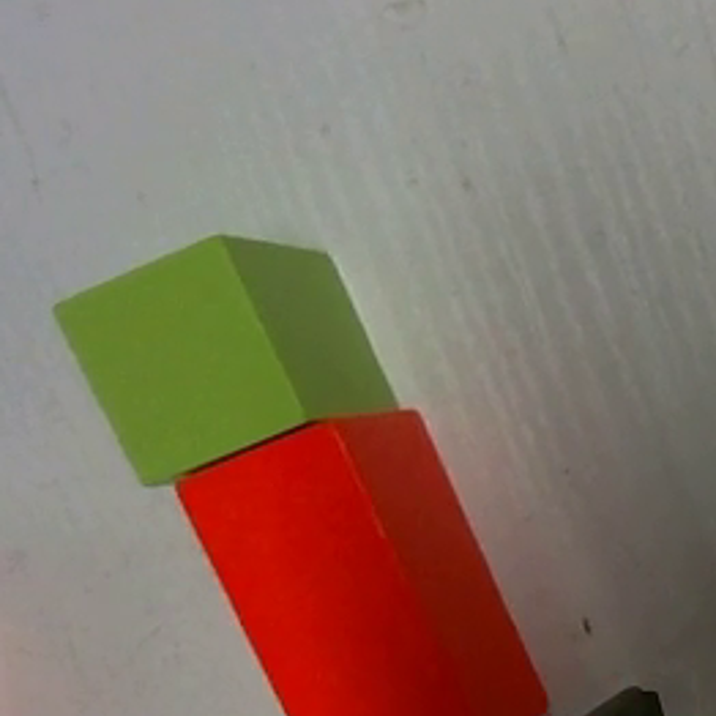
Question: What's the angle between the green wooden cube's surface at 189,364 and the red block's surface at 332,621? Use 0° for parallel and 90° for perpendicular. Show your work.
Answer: Normal (right, down, forward): x=-0.47, y=0.01, z=-0.88
Other normal: x=-0.46, y=0.02, z=-0.89
Result: 1 degree

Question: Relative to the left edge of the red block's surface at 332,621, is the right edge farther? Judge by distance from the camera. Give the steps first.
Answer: Normal (right, down, forward): x=-0.46, y=0.02, z=-0.89
Result: no

